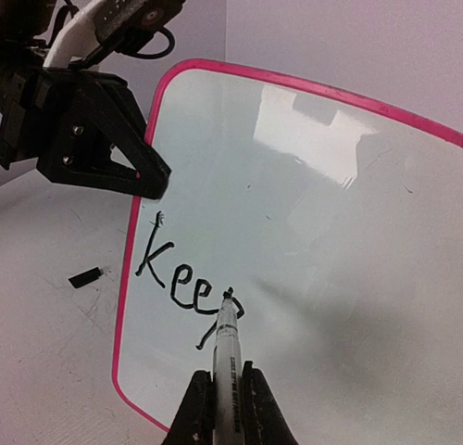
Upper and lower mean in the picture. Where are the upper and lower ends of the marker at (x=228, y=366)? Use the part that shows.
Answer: (x=228, y=288) and (x=227, y=444)
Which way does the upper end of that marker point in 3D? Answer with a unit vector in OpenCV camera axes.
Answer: (-0.01, -0.23, 0.97)
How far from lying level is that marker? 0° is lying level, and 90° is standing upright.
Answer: 31°
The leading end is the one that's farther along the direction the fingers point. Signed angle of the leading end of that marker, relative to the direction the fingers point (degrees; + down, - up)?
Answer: 13
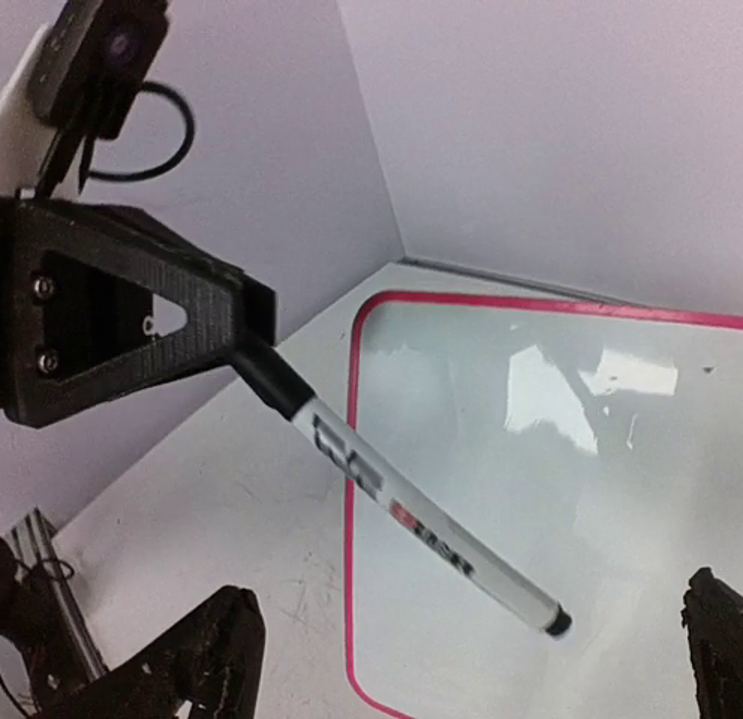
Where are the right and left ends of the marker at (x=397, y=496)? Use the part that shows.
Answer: (x=566, y=631) and (x=240, y=347)
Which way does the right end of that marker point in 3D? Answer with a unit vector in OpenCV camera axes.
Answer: (0.73, 0.68, -0.07)
